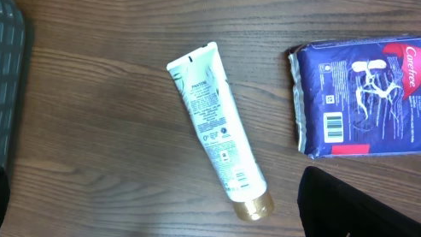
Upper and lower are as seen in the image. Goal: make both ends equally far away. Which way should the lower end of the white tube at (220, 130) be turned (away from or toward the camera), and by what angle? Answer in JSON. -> {"turn": "toward", "degrees": 6}
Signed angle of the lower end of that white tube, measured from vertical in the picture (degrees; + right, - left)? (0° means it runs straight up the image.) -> 22
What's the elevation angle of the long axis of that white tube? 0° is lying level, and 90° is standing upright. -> 6 deg
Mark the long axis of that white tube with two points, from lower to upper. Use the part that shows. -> (256, 219) and (188, 52)
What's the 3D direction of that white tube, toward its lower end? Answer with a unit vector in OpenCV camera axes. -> [0.37, 0.93, 0.05]
